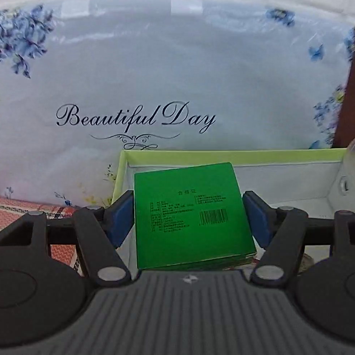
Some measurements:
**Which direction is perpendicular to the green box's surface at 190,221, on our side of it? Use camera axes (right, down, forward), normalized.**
[-0.04, -0.52, -0.86]

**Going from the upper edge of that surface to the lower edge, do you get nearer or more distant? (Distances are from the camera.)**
nearer

